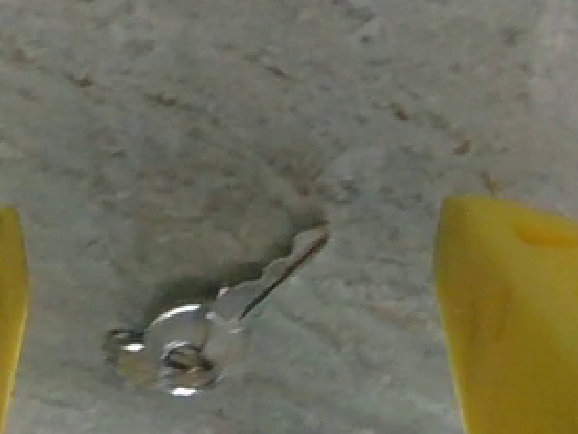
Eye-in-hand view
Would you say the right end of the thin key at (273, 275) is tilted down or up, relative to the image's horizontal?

up

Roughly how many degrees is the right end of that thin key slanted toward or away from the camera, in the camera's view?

toward the camera by 24 degrees

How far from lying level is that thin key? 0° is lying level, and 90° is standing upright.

0 degrees

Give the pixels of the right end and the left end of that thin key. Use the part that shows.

(328, 230) and (216, 322)

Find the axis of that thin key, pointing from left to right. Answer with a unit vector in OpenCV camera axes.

[0.73, -0.59, -0.35]

